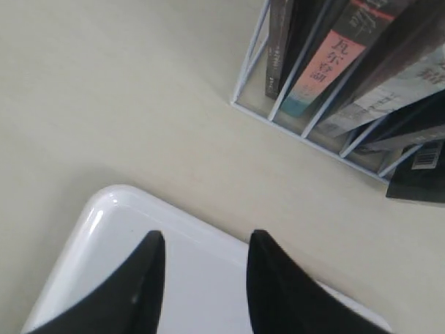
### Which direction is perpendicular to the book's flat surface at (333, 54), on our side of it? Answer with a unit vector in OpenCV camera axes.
(-0.54, 0.84, -0.06)

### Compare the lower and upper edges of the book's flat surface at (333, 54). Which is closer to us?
upper

